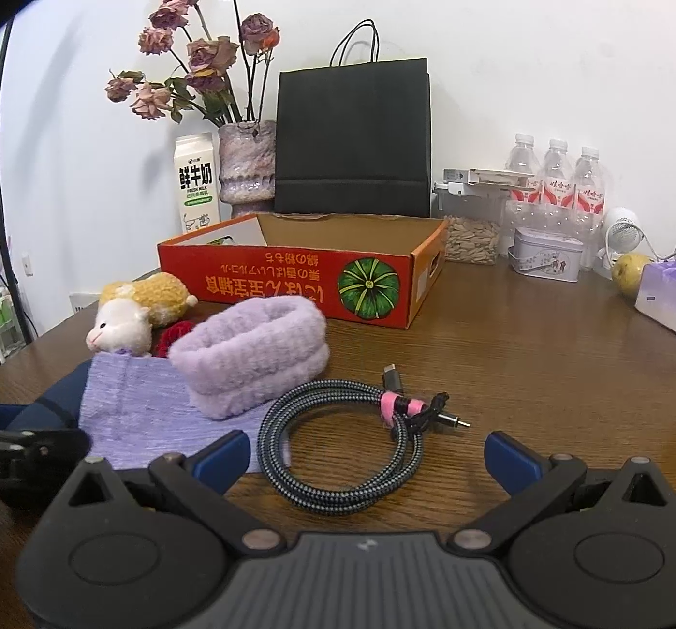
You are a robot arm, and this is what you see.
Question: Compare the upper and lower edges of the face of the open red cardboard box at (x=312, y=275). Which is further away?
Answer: the lower edge

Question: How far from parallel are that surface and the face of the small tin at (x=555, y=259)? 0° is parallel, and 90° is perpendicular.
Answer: 12 degrees

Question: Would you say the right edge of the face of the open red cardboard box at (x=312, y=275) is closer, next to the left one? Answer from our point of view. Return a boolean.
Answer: true

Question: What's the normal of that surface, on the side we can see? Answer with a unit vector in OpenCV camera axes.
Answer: (-0.39, 0.42, -0.82)

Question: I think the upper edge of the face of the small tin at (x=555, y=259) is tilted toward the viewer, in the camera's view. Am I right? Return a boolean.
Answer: true

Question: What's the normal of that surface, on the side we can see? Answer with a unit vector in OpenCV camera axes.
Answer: (-0.22, 0.34, -0.91)

